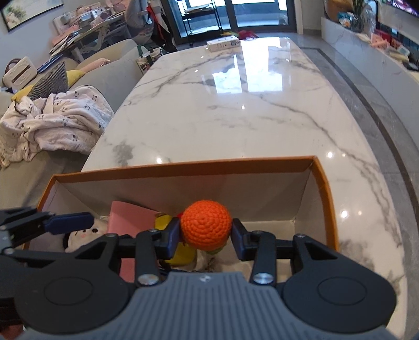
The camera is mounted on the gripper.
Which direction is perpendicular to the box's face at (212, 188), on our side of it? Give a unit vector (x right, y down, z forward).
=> x=-0.10, y=0.79, z=-0.61
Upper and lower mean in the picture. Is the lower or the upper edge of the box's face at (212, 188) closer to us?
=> The upper edge.
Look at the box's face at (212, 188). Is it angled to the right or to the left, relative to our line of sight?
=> To the left.
